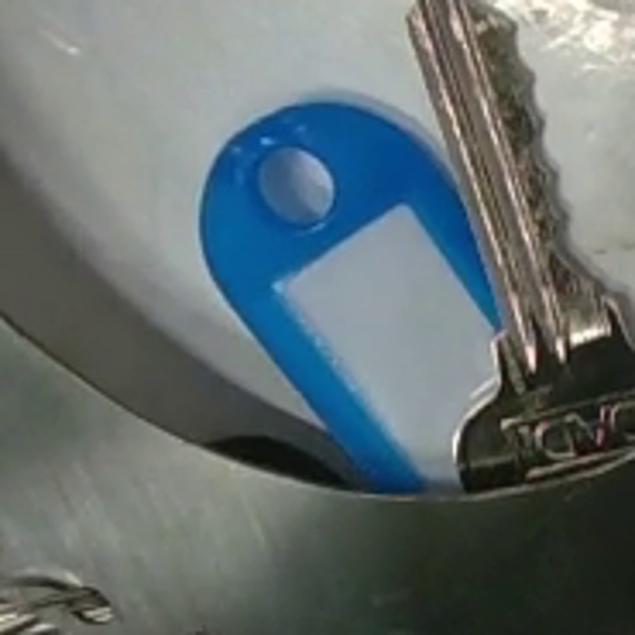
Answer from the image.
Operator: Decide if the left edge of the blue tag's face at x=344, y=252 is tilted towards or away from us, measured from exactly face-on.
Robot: Away
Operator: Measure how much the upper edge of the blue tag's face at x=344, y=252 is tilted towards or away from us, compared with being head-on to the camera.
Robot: 13 degrees towards
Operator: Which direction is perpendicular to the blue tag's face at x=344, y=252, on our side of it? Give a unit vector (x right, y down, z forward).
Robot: x=-0.32, y=0.25, z=-0.91
